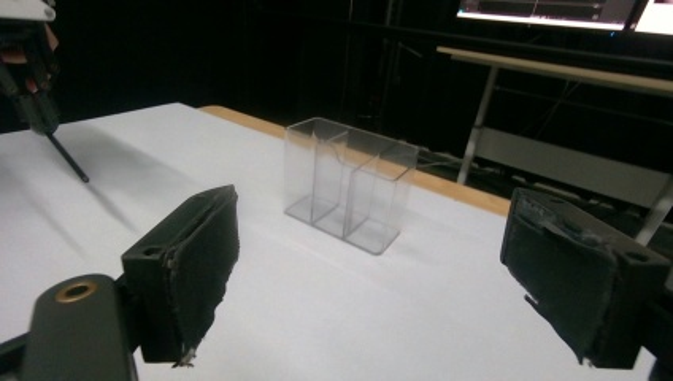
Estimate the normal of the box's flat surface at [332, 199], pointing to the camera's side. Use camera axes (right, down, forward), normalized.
[-0.53, 0.38, -0.75]

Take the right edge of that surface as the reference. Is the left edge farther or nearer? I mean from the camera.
Farther

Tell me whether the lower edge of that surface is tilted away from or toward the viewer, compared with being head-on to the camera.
Away

